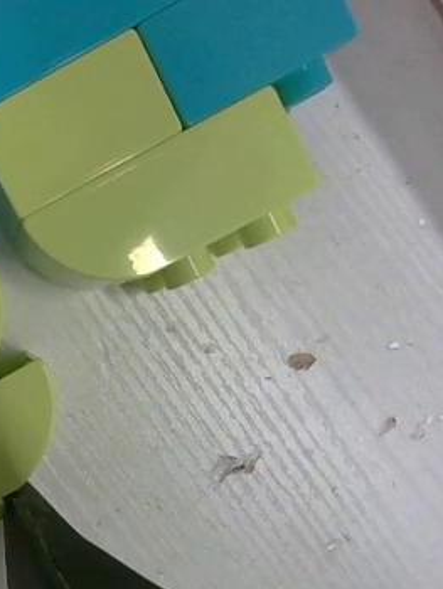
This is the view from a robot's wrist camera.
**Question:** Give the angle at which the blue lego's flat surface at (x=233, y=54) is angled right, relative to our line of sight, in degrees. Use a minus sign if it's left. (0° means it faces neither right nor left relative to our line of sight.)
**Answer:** 18

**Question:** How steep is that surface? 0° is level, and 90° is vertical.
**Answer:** 1 degree

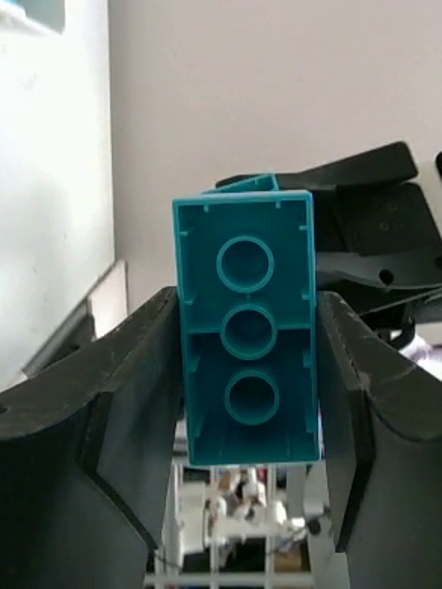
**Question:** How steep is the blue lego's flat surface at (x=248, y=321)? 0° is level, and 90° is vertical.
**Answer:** 86 degrees

